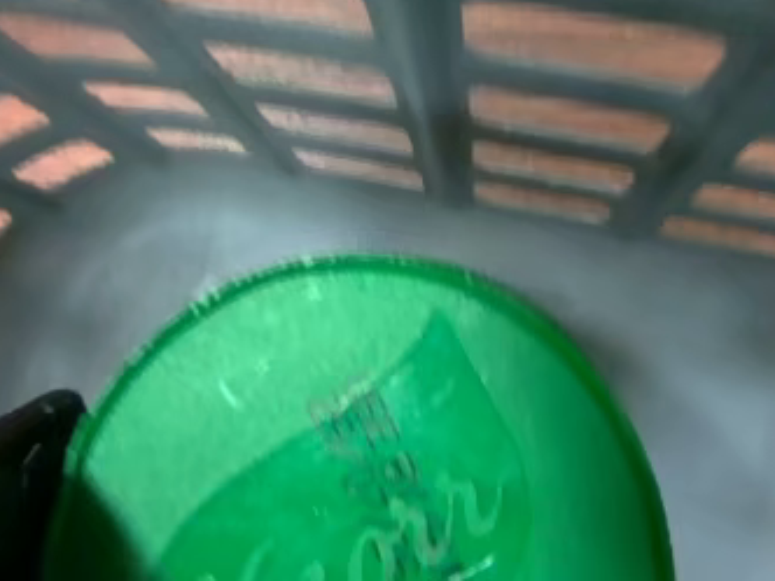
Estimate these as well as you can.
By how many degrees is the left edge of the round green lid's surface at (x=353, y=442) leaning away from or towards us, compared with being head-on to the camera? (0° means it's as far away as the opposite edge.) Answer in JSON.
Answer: {"direction": "away", "degrees": 9}
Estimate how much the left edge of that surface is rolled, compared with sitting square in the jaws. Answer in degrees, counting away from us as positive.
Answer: 2
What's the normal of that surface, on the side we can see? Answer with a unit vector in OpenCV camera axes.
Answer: [-0.12, -0.09, -0.99]
